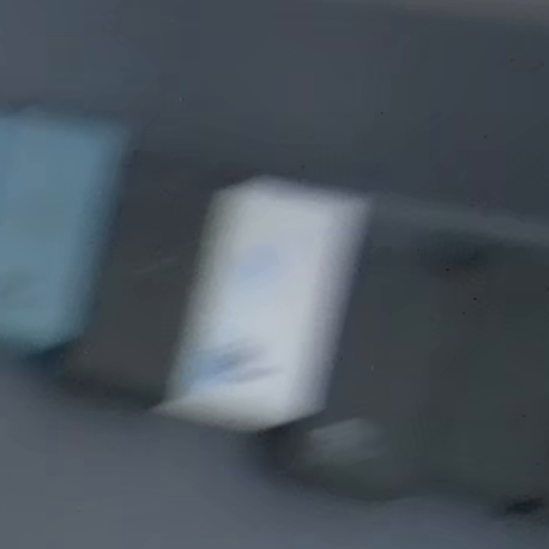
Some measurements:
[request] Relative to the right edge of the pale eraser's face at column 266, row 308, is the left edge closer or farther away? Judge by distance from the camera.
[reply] closer
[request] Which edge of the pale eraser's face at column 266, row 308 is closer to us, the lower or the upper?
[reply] lower
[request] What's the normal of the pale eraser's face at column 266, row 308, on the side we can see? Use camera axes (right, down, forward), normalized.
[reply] (0.52, -0.40, -0.76)
